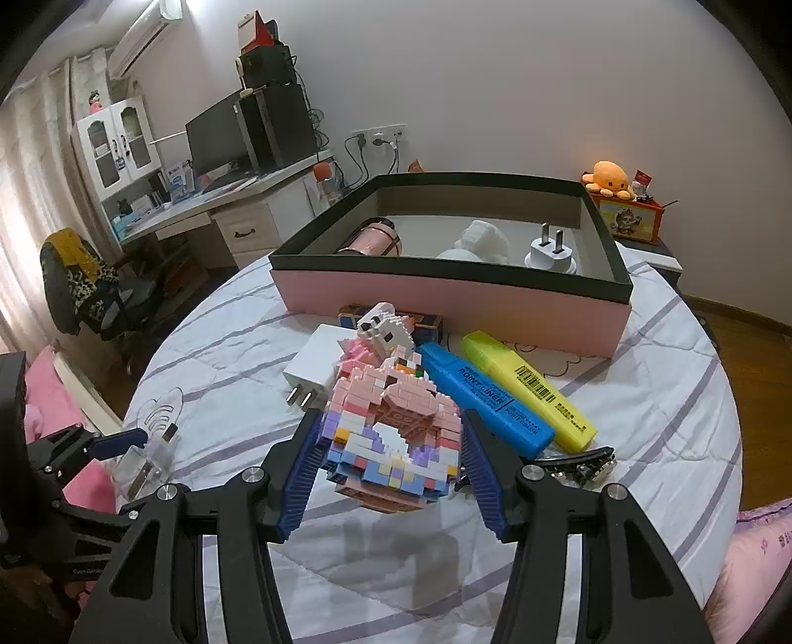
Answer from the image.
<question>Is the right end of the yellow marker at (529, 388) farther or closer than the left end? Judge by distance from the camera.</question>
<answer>Closer.</answer>
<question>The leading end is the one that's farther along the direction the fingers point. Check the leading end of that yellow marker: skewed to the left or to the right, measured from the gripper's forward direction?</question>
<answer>Left.</answer>
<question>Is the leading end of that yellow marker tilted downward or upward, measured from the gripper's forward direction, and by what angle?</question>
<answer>Up by 24 degrees.</answer>
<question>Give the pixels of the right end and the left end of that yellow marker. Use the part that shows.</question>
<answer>(590, 444) and (465, 333)</answer>
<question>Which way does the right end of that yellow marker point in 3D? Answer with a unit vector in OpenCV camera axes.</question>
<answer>x=0.52, y=0.50, z=-0.69</answer>
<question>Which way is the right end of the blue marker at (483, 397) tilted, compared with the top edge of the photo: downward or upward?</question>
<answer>Down.</answer>
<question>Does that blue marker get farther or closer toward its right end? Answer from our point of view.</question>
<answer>Closer.</answer>
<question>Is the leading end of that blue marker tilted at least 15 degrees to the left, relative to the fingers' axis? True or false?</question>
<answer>True.</answer>
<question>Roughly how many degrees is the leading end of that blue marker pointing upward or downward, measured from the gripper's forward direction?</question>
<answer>Up by 17 degrees.</answer>
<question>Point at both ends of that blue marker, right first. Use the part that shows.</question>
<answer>(545, 449) and (420, 346)</answer>
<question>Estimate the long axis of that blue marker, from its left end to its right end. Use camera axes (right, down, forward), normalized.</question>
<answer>x=0.53, y=0.42, z=-0.74</answer>
